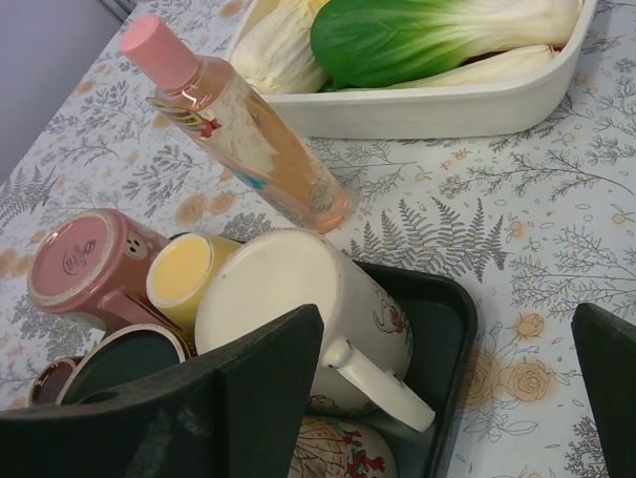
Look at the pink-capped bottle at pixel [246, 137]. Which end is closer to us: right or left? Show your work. Ends: left [128, 26]; right [338, 224]
Axis, right to left (right, down, forward): (-0.61, -0.54, -0.58)
Result: Left.
